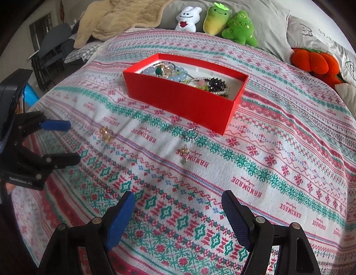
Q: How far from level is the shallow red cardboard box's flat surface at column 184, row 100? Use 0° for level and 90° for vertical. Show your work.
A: Normal (right, down, forward): (-0.54, 0.67, -0.50)
Up: (-0.04, -0.58, -0.81)
Result: 88°
